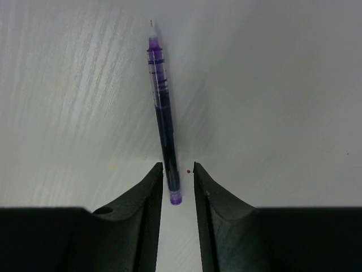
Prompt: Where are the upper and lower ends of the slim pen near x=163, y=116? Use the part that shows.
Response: x=150, y=20 and x=176, y=205

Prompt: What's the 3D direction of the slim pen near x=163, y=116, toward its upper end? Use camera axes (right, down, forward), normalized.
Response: (-0.10, -0.91, -0.39)

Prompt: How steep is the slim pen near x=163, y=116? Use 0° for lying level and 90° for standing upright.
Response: 2 degrees

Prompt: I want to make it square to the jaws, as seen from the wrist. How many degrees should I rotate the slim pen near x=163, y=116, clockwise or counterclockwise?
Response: Turn it 6 degrees CW

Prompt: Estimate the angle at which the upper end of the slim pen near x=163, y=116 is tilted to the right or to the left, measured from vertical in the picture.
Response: 8 degrees left

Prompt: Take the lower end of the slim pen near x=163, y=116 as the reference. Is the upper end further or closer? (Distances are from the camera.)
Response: Closer

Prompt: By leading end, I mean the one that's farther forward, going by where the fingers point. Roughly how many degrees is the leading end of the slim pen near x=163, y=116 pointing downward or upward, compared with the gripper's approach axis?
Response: 64 degrees up

